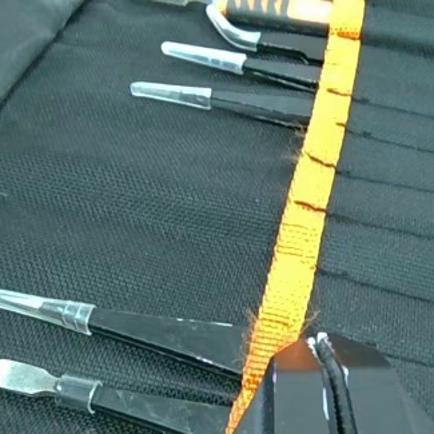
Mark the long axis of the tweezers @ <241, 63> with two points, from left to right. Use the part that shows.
<161, 47> and <318, 80>
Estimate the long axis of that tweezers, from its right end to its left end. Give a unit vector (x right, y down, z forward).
(-0.94, -0.22, 0.24)
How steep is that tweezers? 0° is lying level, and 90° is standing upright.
0°
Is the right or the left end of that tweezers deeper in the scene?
Left
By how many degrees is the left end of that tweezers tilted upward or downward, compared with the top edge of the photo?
12° up
